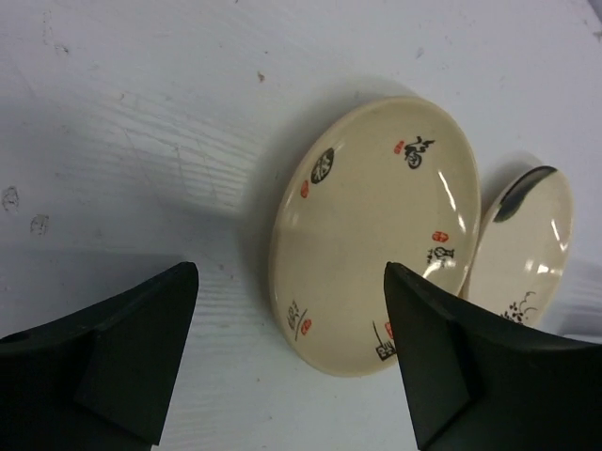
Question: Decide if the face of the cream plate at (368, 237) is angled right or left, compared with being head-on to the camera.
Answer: right

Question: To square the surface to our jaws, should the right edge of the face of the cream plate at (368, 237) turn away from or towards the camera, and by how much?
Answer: turn it 33° towards the camera

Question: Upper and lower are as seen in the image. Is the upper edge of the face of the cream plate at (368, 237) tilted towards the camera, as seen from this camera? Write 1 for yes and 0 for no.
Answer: 1

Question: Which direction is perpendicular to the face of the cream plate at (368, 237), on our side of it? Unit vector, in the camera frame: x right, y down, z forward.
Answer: x=0.54, y=0.23, z=-0.81

